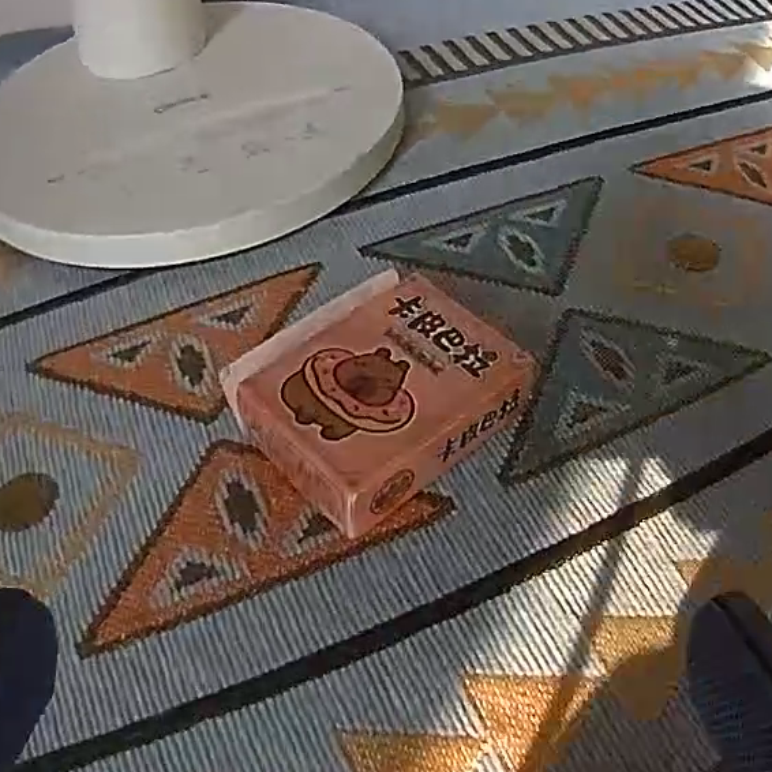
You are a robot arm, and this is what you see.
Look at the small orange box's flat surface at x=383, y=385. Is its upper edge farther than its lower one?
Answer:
yes
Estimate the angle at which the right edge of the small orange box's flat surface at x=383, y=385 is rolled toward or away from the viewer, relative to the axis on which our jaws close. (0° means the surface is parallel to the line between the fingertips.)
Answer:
toward by 2°
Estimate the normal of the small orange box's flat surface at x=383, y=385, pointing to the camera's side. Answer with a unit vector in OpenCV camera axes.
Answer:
(0.01, -0.64, -0.77)
